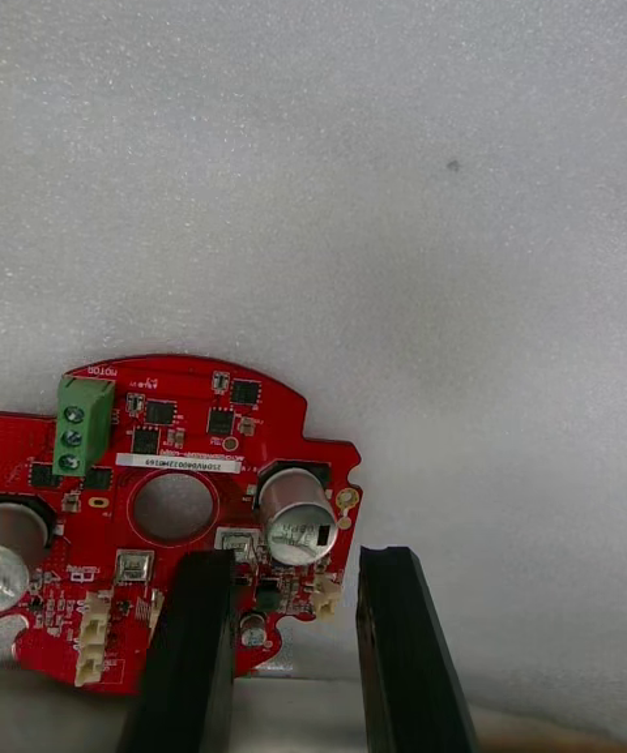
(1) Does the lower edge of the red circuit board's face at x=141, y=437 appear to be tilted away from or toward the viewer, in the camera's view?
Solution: away
